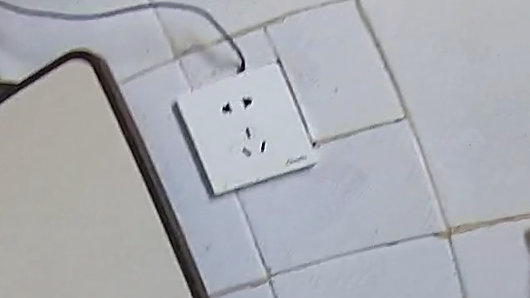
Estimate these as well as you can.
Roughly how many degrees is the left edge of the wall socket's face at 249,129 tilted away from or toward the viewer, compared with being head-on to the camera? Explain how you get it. Normal (right, down, forward): (-0.16, -0.05, -0.99)
Result: away from the viewer by 11 degrees
